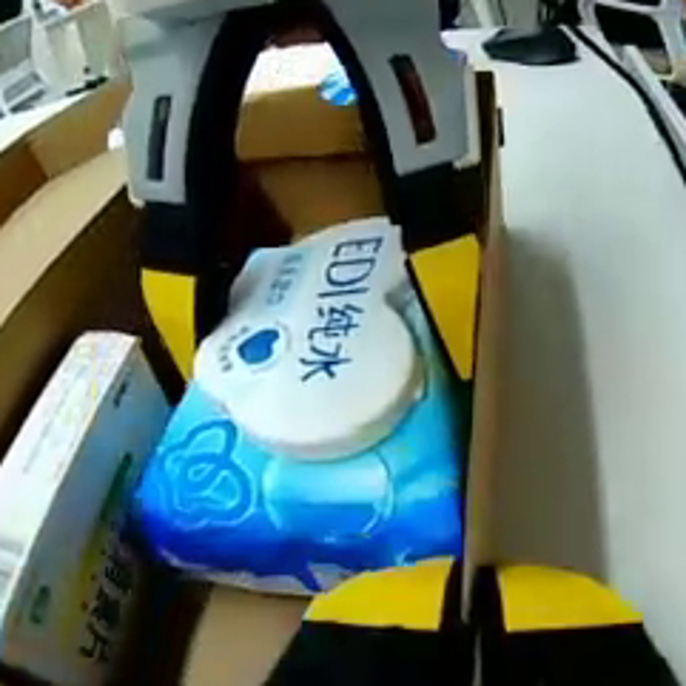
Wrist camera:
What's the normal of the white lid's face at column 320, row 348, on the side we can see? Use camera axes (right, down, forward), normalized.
(-0.26, -0.71, -0.65)
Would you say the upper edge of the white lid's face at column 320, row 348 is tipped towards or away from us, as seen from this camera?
away from us
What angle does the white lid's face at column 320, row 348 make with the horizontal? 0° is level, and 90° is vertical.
4°
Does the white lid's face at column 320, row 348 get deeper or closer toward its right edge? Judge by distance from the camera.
closer
